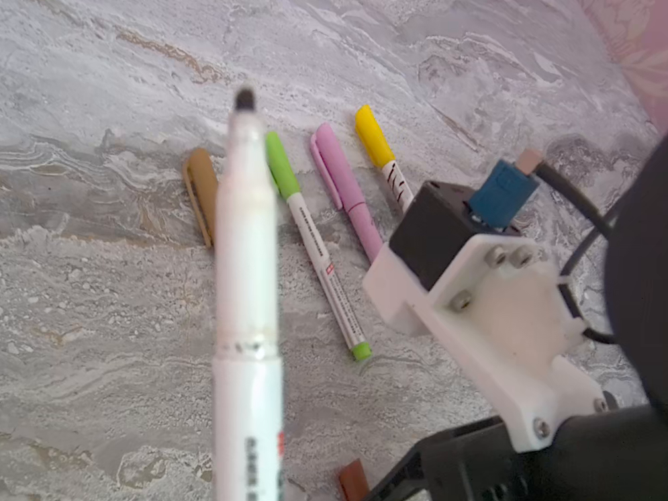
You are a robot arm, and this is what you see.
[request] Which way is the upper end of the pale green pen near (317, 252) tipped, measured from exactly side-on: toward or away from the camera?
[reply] Away
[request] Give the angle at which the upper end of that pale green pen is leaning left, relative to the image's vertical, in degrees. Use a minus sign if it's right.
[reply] 24
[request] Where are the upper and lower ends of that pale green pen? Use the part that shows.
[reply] (265, 133) and (363, 359)
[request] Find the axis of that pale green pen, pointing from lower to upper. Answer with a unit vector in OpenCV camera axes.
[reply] [-0.43, -0.84, 0.33]
